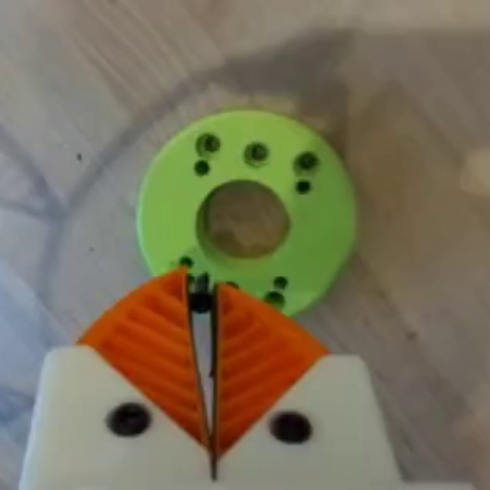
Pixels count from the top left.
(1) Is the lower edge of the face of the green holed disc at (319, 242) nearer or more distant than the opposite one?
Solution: more distant
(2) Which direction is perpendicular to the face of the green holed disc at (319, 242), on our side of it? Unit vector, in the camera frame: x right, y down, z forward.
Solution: x=-0.11, y=0.30, z=-0.95
